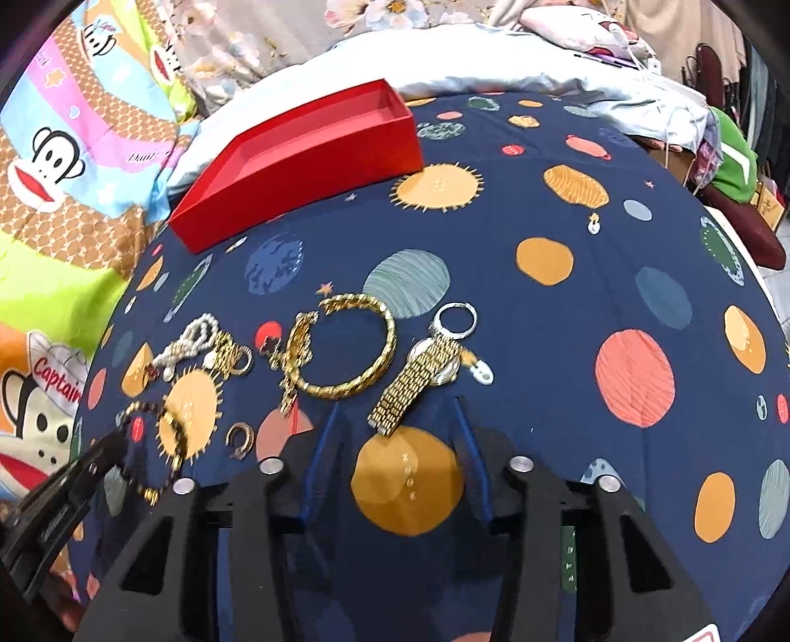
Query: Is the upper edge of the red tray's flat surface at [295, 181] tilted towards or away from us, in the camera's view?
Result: towards us
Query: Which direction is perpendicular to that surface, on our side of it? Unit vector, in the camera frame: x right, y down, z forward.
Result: [0.13, 0.81, -0.57]
